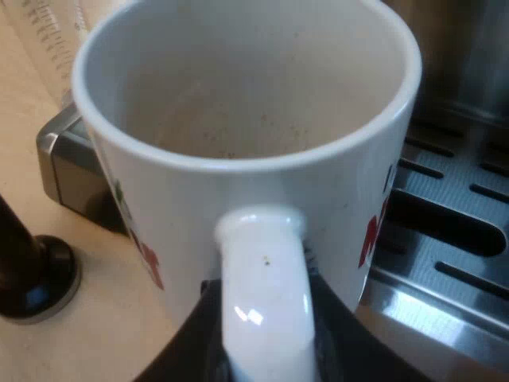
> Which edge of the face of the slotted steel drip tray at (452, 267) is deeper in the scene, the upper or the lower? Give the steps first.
Normal (right, down, forward): [-0.09, -0.66, -0.74]
Result: Upper.
